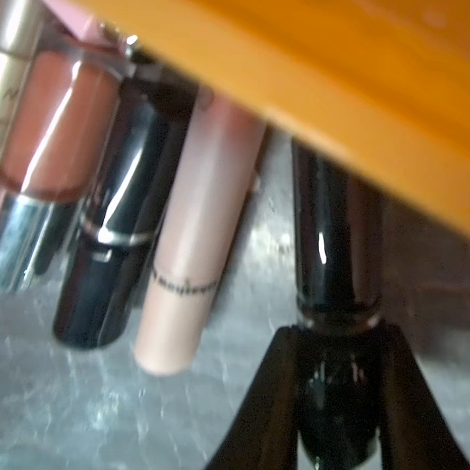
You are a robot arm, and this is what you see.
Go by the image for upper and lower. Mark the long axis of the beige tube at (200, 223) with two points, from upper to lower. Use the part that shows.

(236, 98) and (157, 375)

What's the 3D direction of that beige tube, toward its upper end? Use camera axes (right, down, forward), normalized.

x=0.25, y=-0.84, z=-0.47

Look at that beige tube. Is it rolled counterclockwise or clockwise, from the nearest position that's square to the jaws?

Clockwise

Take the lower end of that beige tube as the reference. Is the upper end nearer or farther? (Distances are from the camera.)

Nearer

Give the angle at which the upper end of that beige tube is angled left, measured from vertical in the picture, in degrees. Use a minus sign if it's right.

-16

